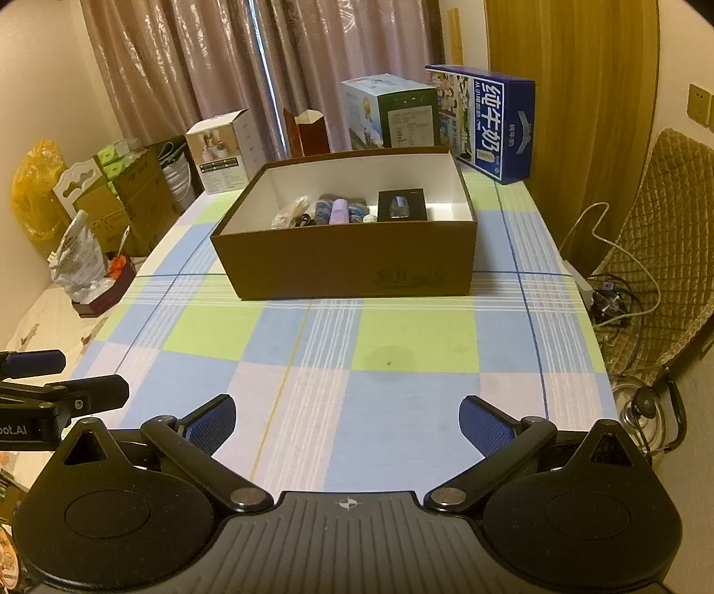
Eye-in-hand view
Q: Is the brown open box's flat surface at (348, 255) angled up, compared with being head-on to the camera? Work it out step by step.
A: Normal (right, down, forward): (-0.11, 0.71, -0.70)
Result: no
